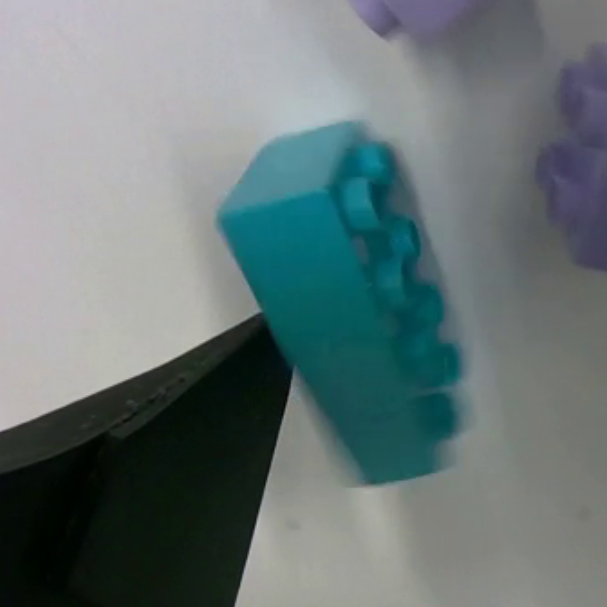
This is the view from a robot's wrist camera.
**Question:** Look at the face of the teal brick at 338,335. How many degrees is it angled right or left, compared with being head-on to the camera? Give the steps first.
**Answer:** Normal (right, down, forward): (-0.14, 0.58, -0.81)
Result: 7 deg left.

